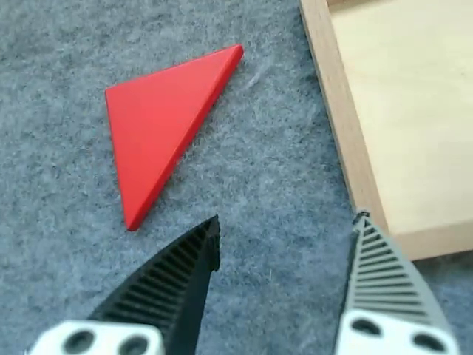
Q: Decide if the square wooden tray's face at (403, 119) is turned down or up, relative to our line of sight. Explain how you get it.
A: Normal (right, down, forward): [-0.17, -0.15, -0.97]
Result: up
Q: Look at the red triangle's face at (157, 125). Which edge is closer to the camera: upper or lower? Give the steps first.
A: Normal (right, down, forward): [-0.19, -0.16, -0.97]
Result: lower
